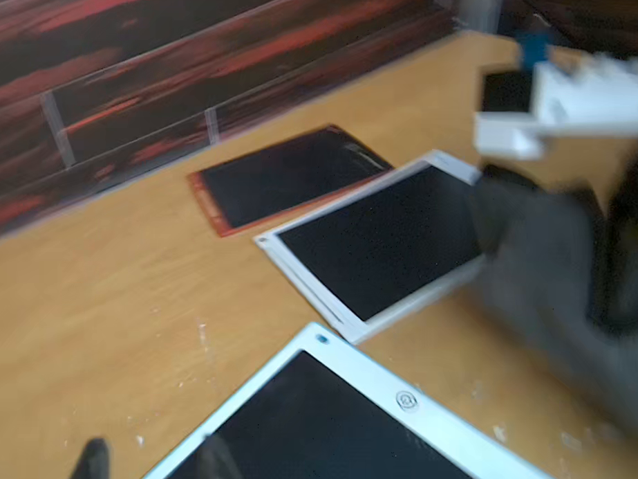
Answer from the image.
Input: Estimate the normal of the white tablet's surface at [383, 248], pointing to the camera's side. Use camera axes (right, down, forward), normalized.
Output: (-0.03, -0.76, -0.65)
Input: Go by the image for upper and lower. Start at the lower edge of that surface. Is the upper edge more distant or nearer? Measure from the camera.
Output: more distant
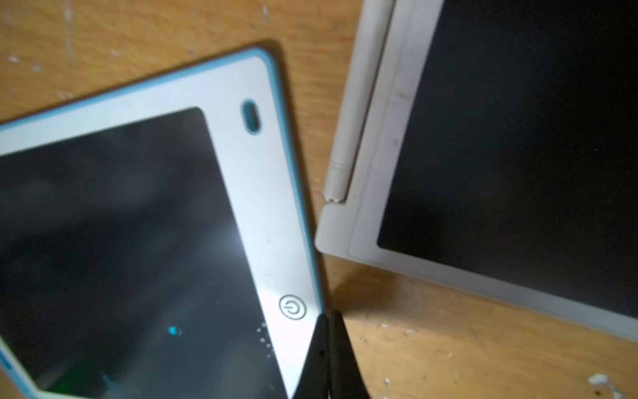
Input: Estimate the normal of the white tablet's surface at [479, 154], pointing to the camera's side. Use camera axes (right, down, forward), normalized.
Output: (-0.20, 0.33, -0.92)
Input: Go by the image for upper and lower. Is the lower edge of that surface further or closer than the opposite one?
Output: further
